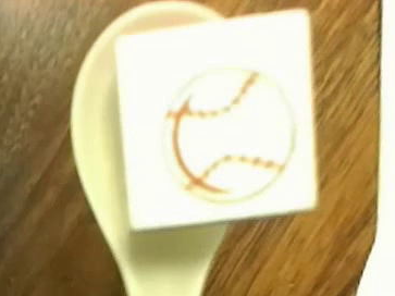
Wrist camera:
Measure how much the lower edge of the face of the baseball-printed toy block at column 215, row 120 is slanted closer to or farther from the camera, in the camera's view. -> Closer to the camera by 3°
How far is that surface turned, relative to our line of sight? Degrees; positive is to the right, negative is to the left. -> 4
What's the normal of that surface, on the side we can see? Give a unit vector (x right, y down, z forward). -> x=0.04, y=-0.02, z=-1.00
